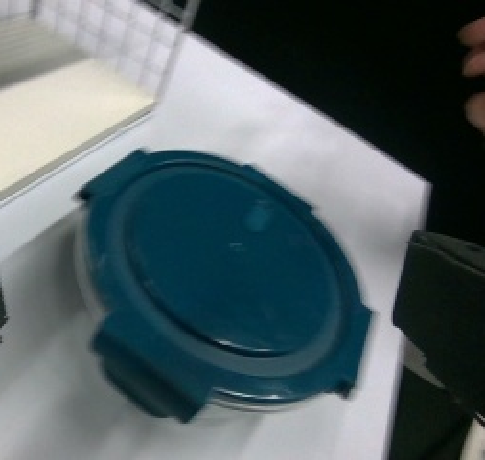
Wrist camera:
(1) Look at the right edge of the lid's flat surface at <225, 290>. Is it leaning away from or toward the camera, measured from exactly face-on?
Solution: away
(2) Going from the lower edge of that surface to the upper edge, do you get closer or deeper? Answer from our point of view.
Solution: deeper
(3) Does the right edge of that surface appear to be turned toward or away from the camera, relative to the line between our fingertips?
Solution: away
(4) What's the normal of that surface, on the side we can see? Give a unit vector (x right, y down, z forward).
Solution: (0.44, -0.62, -0.65)
